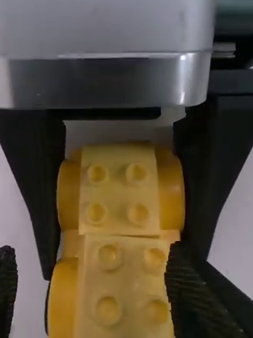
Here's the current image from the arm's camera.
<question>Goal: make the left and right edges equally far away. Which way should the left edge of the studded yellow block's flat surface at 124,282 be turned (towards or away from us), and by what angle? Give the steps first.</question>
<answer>Normal (right, down, forward): x=-0.02, y=-0.32, z=-0.95
Result: turn it 2 degrees towards us</answer>
